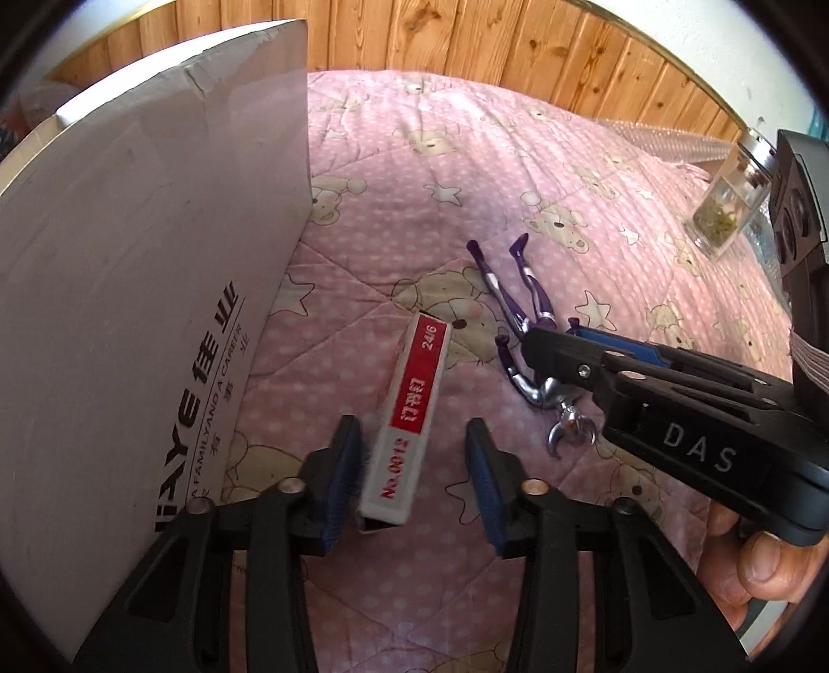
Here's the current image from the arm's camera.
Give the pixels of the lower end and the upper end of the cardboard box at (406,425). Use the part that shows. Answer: (376,533) and (435,316)
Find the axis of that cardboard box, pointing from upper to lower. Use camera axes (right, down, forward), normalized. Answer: x=-0.24, y=0.86, z=-0.46
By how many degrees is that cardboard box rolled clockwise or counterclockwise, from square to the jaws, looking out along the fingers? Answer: 19° clockwise
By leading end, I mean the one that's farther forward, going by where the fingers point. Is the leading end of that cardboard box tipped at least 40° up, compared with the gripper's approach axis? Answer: Yes
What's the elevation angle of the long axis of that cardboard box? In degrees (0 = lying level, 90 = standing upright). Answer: 3°
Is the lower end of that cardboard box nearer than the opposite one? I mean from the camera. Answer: Yes
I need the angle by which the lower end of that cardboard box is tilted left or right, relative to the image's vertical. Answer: 15° left
